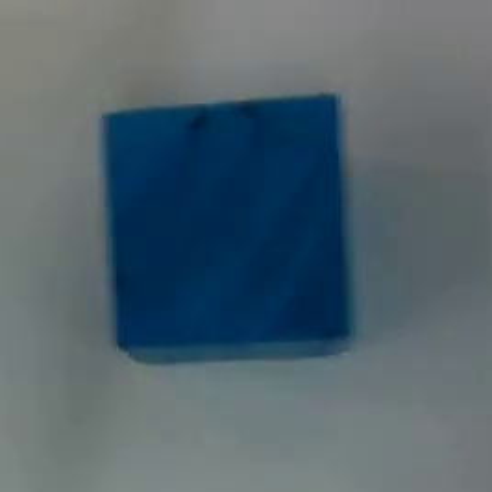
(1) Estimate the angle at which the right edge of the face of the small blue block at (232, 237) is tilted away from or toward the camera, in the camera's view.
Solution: Toward by 1 degree.
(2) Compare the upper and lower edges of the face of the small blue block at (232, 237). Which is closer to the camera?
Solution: Lower.
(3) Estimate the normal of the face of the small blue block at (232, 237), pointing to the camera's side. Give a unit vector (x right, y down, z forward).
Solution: [0.00, -0.20, -0.98]
